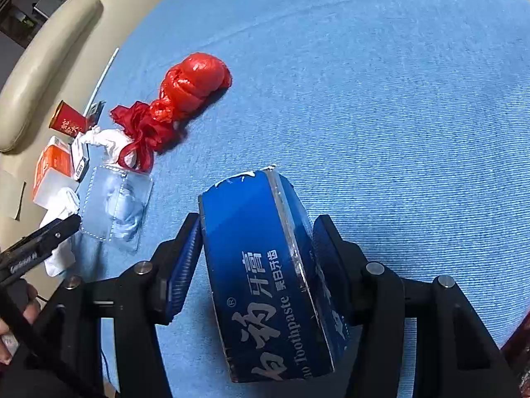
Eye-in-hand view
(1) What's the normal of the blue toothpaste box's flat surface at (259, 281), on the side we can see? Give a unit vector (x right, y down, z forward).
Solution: [-0.27, -0.43, -0.86]
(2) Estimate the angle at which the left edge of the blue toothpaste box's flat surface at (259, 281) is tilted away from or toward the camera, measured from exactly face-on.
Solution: away by 17 degrees
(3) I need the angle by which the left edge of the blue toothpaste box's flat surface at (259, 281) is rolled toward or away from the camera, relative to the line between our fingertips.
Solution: away by 17 degrees
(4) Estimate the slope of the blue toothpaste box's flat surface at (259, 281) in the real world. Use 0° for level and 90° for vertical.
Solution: 16 degrees
